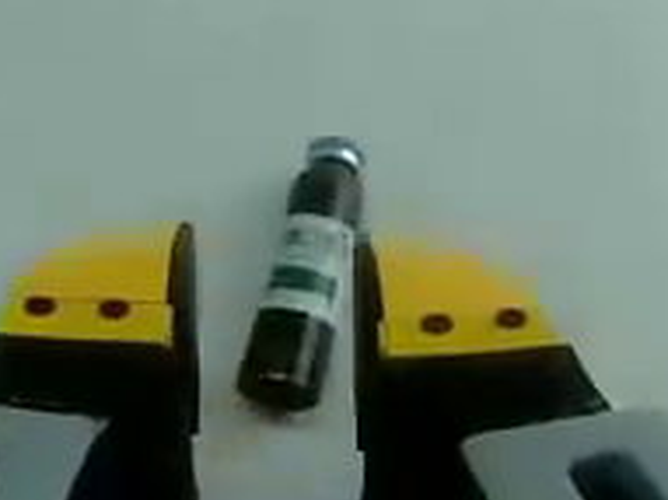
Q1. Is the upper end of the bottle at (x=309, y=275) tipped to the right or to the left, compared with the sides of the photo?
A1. Right.

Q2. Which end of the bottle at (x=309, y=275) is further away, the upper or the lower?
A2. Upper.

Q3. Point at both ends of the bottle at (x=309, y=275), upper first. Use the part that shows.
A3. (x=342, y=138) and (x=274, y=410)

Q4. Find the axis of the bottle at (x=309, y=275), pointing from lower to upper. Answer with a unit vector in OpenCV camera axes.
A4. x=0.18, y=-0.86, z=0.48

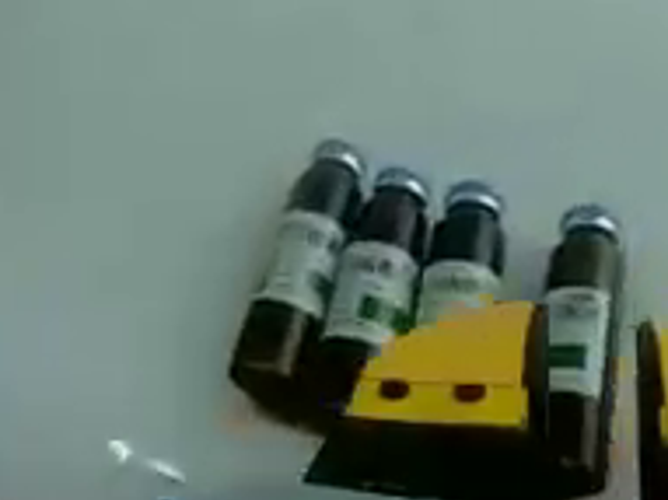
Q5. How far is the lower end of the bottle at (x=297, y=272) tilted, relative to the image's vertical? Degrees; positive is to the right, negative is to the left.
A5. -20

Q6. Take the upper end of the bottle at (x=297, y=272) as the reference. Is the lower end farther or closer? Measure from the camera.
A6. Closer.

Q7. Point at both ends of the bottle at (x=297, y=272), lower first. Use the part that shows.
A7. (x=253, y=401) and (x=347, y=144)

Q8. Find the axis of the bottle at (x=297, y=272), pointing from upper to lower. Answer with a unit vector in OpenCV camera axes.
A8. x=-0.30, y=0.81, z=-0.51

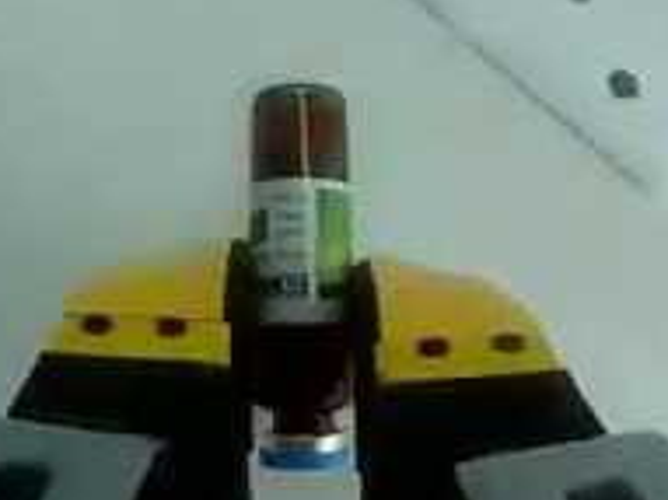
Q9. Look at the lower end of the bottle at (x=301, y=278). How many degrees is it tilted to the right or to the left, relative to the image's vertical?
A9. 0 deg.

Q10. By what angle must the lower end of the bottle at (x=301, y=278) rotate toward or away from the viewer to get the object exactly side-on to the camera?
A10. Turn it 3 deg away from the viewer.

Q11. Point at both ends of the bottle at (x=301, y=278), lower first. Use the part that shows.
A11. (x=303, y=467) and (x=300, y=85)

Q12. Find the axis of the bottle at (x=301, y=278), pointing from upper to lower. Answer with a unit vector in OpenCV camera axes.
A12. x=0.02, y=1.00, z=-0.08

